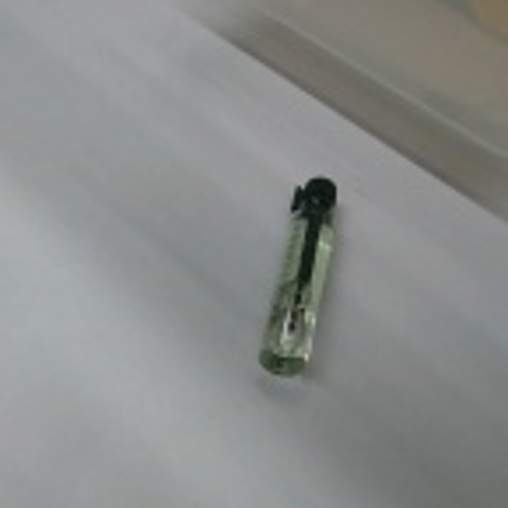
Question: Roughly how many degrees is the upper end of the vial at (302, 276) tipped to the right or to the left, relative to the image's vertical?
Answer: 12° right

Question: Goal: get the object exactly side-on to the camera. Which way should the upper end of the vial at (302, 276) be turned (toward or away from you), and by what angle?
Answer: Turn it 40° toward me

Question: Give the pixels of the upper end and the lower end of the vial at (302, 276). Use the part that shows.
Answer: (324, 177) and (280, 375)

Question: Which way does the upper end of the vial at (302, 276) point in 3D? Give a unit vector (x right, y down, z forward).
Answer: (0.21, -0.74, 0.64)

